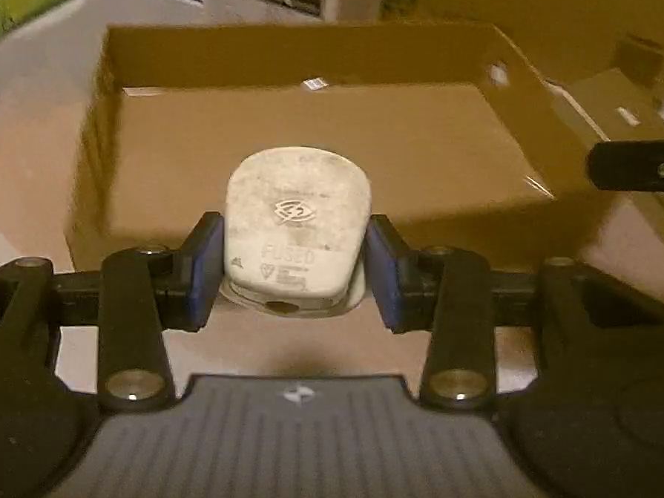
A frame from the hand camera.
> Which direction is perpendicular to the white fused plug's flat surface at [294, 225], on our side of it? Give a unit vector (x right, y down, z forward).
(0.08, -0.47, -0.88)
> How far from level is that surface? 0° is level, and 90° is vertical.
12 deg
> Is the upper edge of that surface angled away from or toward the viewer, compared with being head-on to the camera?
away
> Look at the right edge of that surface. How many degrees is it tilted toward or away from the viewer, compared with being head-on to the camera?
away by 2 deg
